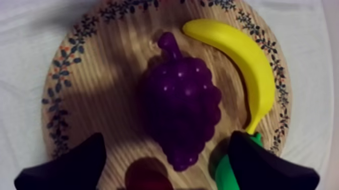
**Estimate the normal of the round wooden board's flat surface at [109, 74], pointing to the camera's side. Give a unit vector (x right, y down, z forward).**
[0.31, 0.08, -0.95]

